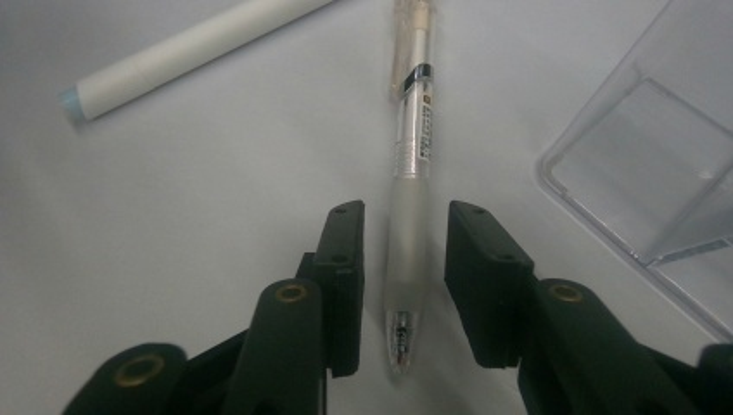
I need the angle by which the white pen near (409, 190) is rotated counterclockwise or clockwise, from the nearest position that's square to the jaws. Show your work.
Ends: upper (418, 0); lower (401, 373)
Axis, lower to upper (right, down, forward): (0.08, -0.94, 0.33)
Fingers: (0.00, -0.31, 0.95)
Result: 6° clockwise
